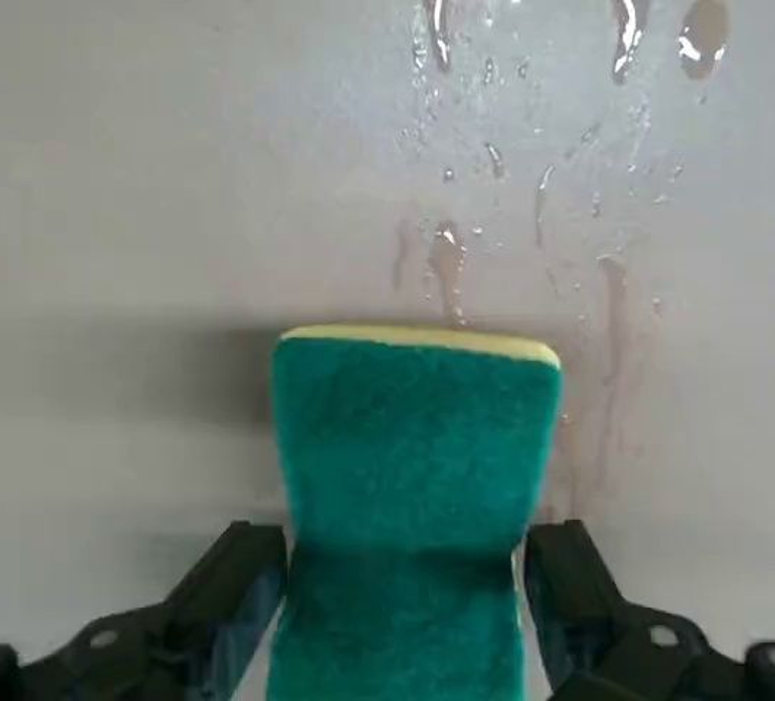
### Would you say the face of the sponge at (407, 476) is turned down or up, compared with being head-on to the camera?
Down

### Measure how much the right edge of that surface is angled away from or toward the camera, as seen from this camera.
3 degrees toward

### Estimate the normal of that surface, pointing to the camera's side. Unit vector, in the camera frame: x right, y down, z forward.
[-0.09, 0.21, -0.97]

